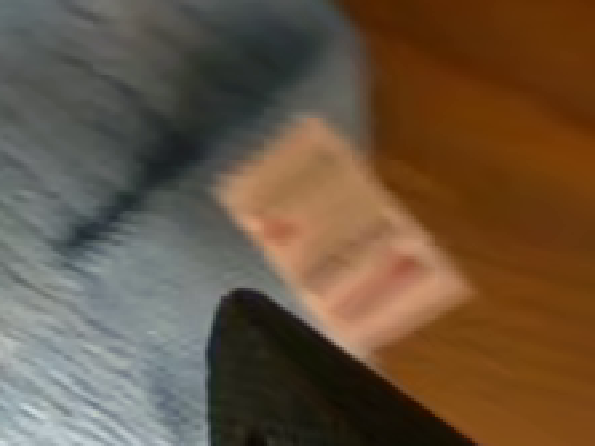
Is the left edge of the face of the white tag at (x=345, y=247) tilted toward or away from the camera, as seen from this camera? Toward.
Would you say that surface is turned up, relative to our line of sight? No.
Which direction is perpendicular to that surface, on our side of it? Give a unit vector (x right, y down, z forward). x=0.38, y=0.13, z=-0.92
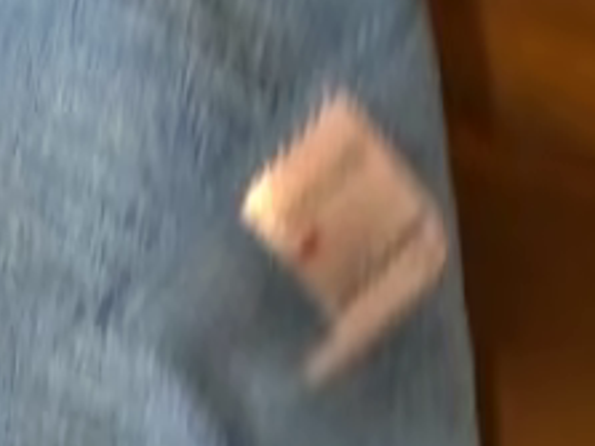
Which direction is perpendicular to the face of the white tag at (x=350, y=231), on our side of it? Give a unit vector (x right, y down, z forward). x=-0.04, y=-0.02, z=-1.00
